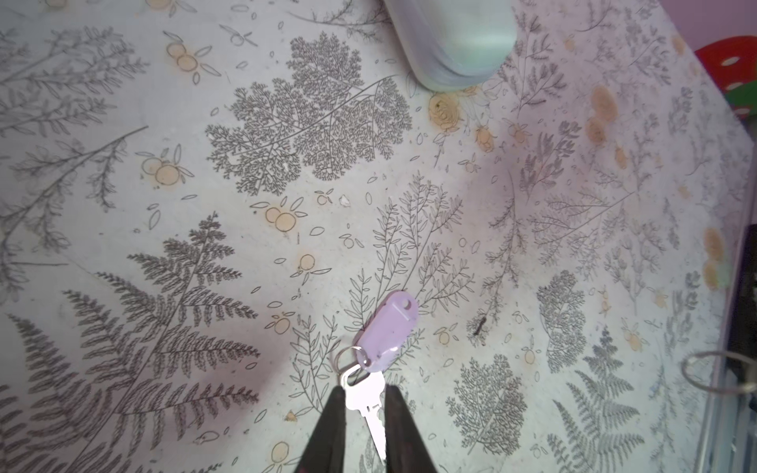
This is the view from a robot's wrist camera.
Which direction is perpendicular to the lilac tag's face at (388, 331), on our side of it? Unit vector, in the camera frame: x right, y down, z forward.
[0.35, -0.24, -0.90]
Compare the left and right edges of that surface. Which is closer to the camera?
Left.
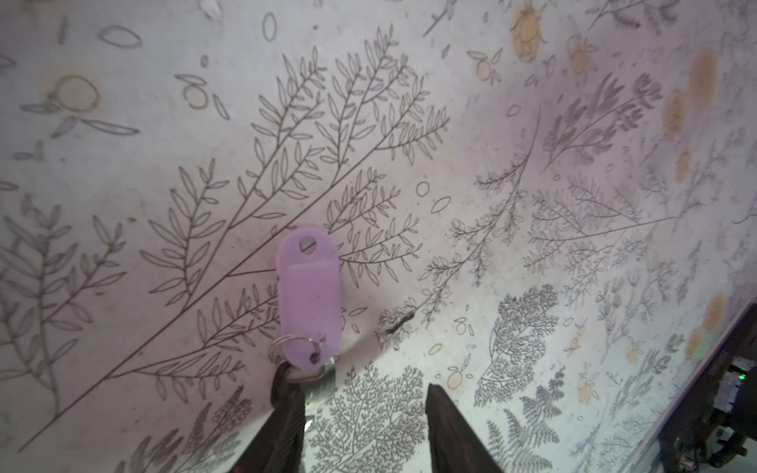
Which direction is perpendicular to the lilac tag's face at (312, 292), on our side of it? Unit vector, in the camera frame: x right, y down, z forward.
[0.42, 0.11, -0.90]
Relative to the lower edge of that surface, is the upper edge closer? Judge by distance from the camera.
Yes.
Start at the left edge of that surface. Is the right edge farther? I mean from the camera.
Yes.
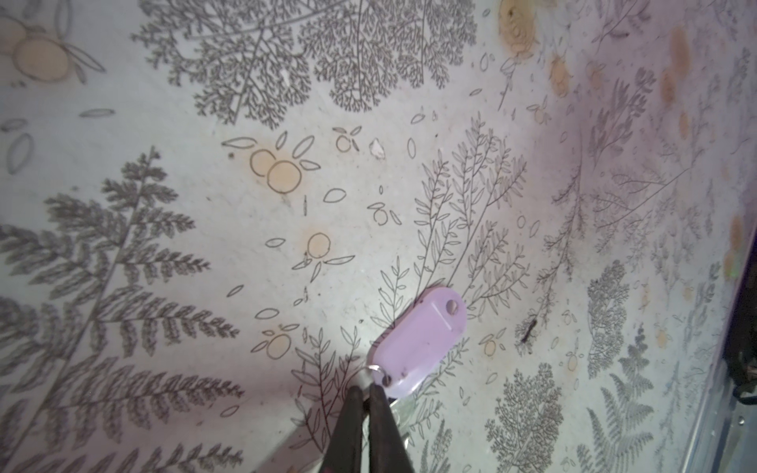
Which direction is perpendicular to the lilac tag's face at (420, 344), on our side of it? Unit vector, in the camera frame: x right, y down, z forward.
[0.43, -0.08, -0.90]
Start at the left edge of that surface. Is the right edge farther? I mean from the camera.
Yes.
